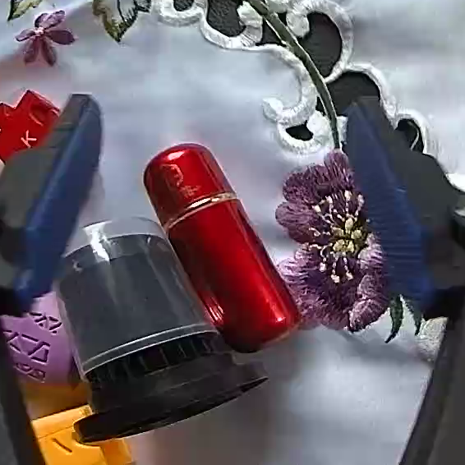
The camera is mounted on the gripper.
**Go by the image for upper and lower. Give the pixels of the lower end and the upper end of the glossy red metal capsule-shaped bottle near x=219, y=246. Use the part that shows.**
x=273, y=342 and x=169, y=148

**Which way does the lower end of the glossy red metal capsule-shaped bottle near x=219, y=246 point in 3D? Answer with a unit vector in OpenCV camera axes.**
x=0.46, y=0.88, z=-0.14

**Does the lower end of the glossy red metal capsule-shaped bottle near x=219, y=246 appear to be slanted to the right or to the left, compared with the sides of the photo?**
right

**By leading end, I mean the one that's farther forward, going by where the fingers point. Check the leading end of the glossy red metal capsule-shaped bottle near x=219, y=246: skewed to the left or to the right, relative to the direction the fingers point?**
left

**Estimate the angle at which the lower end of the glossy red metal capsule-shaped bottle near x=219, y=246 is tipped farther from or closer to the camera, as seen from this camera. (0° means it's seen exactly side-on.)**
closer by 8 degrees

